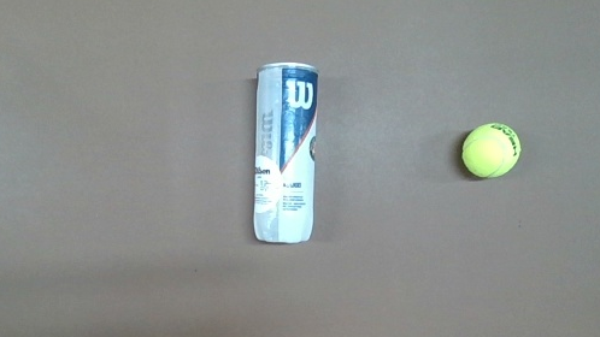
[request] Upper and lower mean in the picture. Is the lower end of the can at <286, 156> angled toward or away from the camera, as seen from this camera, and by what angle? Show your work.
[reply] Ends: lower <285, 242>; upper <287, 63>
Axis, upper to lower (right, down, forward): [-0.01, 1.00, -0.07]
Result: 5 degrees toward
